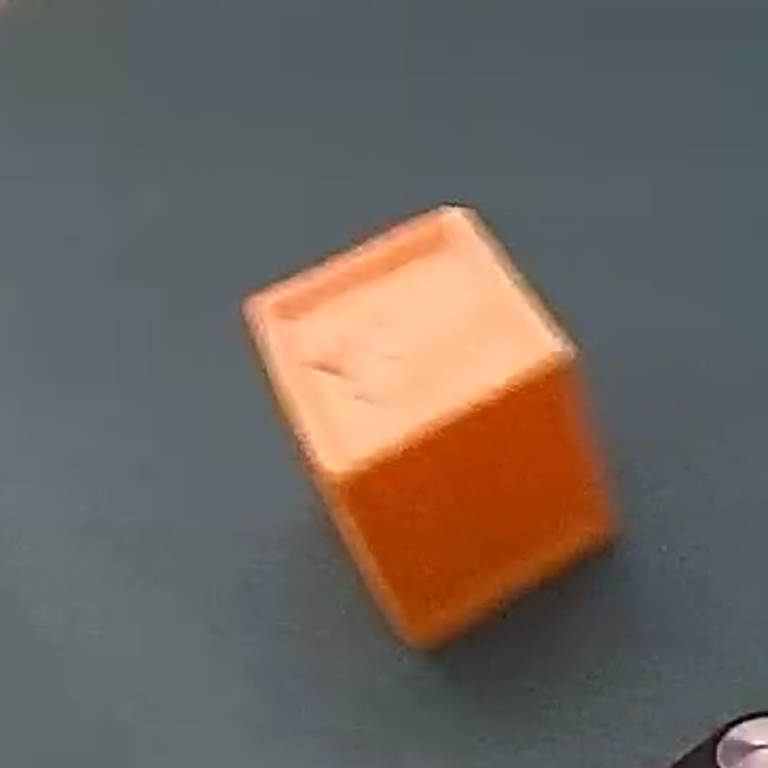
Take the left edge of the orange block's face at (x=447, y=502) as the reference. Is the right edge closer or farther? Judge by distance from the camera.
farther
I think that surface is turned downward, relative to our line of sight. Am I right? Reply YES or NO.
YES
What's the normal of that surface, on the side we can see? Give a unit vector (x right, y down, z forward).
[0.34, 0.57, -0.75]
